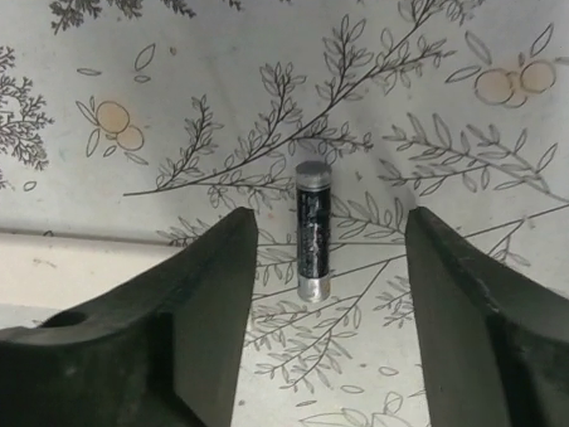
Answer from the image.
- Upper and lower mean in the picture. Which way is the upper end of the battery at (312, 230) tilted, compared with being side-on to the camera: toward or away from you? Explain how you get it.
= Ends: upper (312, 161); lower (313, 301)
Axis, lower to upper (right, down, forward): x=-0.03, y=-0.83, z=-0.55
Result: Toward me.
